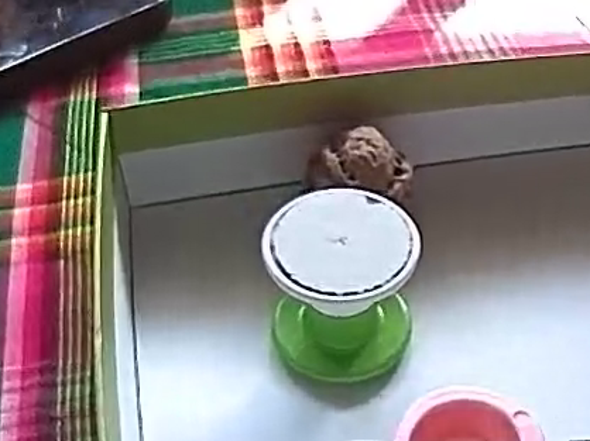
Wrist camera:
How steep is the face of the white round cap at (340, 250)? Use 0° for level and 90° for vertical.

1 deg.

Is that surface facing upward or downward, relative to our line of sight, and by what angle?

42 deg up.

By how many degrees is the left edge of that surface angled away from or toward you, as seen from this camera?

0 deg.

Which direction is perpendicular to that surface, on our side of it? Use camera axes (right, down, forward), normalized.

(-0.04, -0.70, -0.72)

